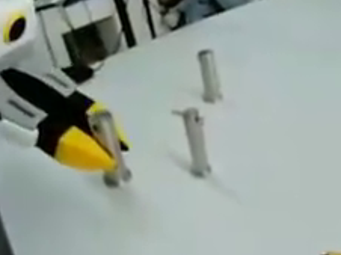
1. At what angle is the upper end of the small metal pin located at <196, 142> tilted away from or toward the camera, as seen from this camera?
Toward the camera by 35 deg
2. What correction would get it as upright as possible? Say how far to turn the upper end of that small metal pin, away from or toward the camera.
Turn it away from the camera by 1 deg
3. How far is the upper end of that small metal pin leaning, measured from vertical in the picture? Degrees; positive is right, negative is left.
-9
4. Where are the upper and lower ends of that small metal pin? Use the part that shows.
<191, 108> and <201, 176>
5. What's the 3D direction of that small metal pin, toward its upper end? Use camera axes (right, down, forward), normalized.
[-0.17, -0.84, -0.51]
